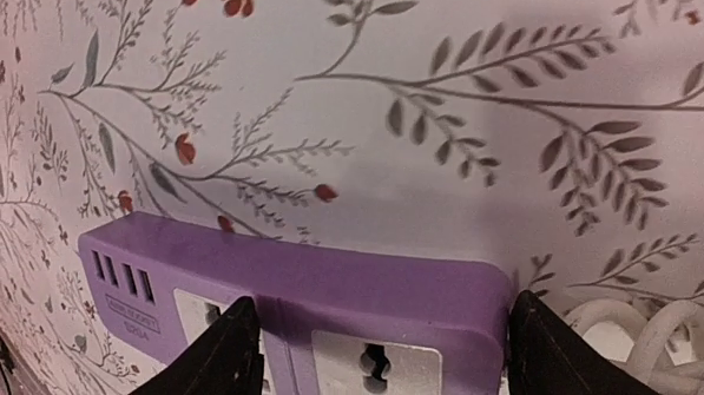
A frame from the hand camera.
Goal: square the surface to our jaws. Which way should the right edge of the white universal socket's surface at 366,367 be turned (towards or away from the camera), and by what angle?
Turn it away from the camera by 16 degrees

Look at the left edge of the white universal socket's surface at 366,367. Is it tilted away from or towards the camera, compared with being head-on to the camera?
Away from the camera

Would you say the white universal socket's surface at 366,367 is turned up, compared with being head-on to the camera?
No

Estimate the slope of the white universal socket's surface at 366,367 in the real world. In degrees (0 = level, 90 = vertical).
2 degrees

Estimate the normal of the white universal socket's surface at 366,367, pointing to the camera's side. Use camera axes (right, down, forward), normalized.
[-0.35, 0.31, -0.89]

